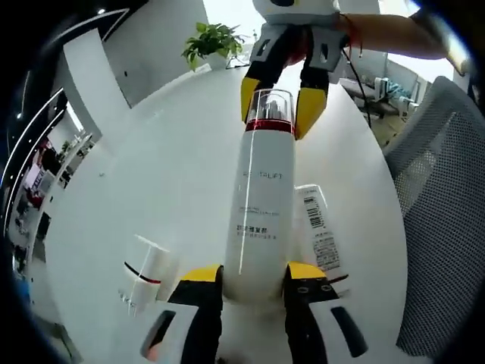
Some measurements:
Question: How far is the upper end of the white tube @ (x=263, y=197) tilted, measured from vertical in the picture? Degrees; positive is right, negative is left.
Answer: 6

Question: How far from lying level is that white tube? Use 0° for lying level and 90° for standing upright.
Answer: 22 degrees.

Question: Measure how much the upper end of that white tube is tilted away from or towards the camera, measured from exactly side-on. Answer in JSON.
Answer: {"direction": "away", "degrees": 18}

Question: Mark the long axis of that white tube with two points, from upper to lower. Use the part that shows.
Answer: (x=272, y=89) and (x=249, y=303)

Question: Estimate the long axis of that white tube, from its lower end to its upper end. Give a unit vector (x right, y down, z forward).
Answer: [0.13, -0.96, 0.26]

